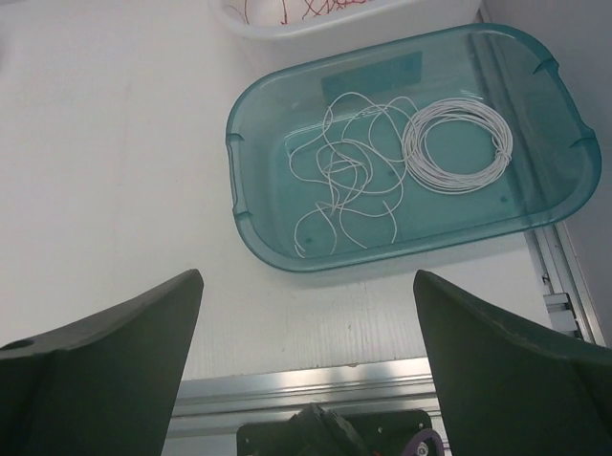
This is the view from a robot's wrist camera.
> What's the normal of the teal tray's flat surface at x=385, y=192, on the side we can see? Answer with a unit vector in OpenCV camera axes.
[-0.15, -0.31, -0.94]
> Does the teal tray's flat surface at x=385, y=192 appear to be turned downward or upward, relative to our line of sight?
up
